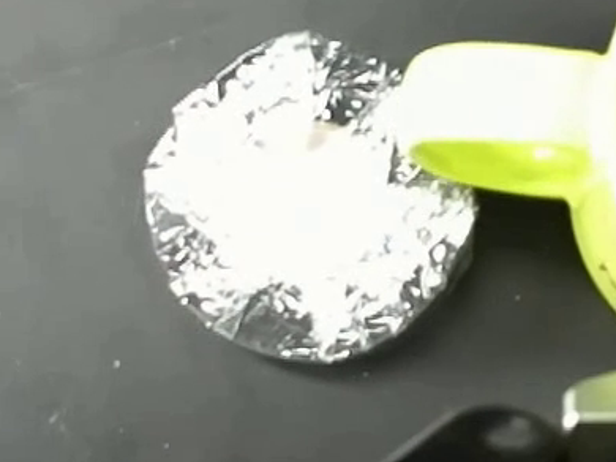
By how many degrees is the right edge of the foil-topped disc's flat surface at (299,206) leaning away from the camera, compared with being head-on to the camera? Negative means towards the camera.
-8
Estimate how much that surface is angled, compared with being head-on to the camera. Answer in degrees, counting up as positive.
6
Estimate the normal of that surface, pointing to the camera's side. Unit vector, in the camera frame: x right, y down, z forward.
[-0.13, -0.08, -0.99]
